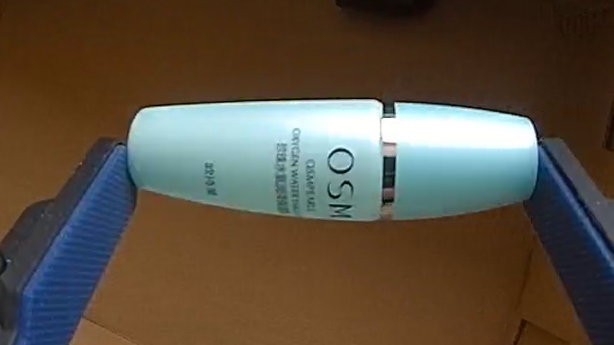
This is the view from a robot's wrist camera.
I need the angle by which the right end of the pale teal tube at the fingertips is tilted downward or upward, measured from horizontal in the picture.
3 degrees downward

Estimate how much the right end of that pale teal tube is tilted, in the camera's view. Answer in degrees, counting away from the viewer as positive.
-3

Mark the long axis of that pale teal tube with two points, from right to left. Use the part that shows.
(537, 164) and (127, 144)

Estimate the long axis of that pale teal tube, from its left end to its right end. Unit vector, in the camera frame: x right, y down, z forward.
[0.99, 0.06, -0.08]

